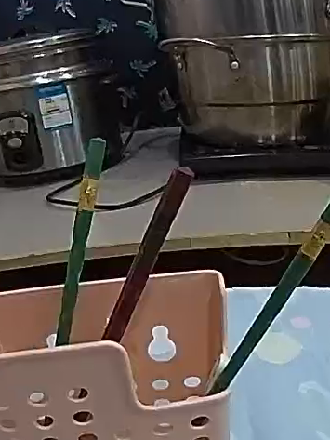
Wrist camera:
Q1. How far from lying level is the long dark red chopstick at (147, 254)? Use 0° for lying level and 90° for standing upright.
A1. 62 deg

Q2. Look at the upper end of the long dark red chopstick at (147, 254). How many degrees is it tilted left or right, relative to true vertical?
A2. right by 28 deg

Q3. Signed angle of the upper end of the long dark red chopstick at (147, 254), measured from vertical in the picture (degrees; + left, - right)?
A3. -23

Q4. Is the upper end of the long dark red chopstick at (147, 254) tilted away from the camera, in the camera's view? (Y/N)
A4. N

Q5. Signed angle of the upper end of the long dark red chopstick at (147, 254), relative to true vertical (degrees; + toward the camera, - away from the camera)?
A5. 0

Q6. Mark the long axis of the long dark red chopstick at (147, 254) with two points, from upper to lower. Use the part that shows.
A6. (186, 167) and (110, 342)

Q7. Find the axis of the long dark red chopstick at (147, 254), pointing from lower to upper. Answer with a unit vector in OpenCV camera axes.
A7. x=0.38, y=-0.88, z=-0.30

